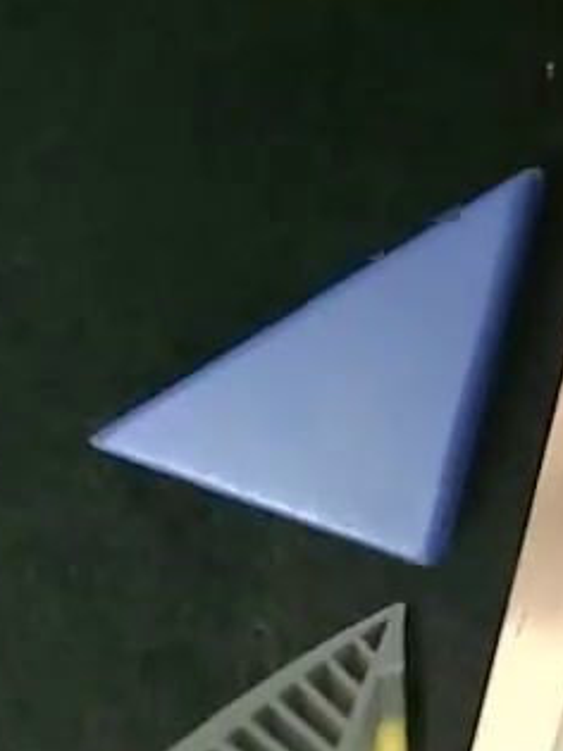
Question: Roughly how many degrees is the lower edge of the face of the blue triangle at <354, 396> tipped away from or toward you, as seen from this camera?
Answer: Away by 11 degrees

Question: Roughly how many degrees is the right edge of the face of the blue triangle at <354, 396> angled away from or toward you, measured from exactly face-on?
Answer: Toward by 20 degrees

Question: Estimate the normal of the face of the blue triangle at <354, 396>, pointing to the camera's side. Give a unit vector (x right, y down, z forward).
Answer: x=-0.40, y=0.16, z=-0.90

